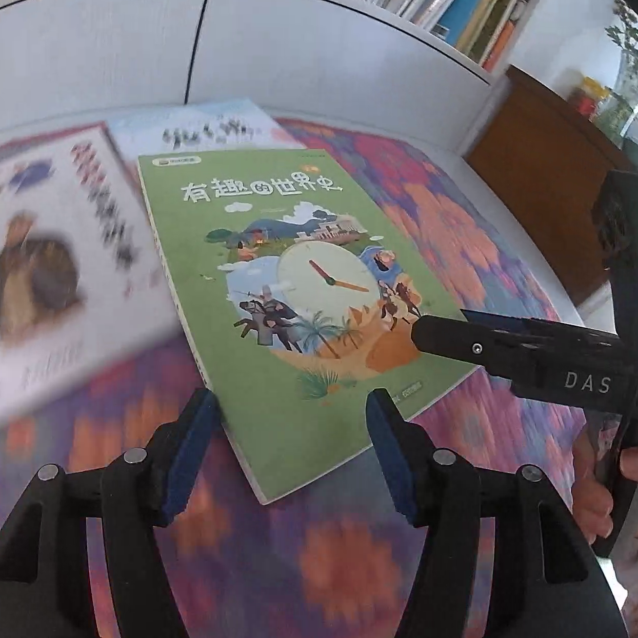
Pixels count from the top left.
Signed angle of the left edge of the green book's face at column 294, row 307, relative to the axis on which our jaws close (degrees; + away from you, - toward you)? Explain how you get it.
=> Normal (right, down, forward): x=0.32, y=-0.50, z=-0.80
Line between the fingertips: x=0.99, y=0.01, z=0.11
Result: -14
